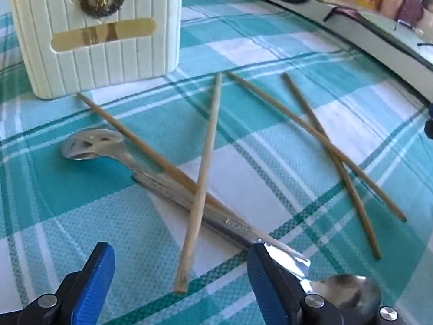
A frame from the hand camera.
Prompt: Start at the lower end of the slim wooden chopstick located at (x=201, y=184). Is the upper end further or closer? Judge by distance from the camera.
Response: Further

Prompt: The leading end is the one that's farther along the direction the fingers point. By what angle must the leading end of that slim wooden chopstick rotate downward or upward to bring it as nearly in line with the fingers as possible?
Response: Turn it down by 36°

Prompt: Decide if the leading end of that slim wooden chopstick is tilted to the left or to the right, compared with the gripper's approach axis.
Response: Right

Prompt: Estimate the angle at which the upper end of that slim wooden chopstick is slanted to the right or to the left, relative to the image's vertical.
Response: Right by 11°

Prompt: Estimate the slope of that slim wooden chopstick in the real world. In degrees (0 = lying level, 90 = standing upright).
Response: 1°

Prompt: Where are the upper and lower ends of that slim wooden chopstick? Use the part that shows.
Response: (x=220, y=73) and (x=179, y=294)

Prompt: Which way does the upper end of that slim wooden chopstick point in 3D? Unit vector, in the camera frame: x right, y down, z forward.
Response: (0.10, -0.72, 0.69)

